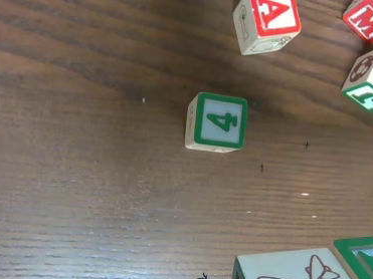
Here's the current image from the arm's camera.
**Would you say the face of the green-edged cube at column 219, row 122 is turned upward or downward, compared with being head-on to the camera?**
up

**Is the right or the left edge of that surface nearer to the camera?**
the left edge

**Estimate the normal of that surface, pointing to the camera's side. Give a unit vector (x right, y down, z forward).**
(0.17, -0.12, -0.98)

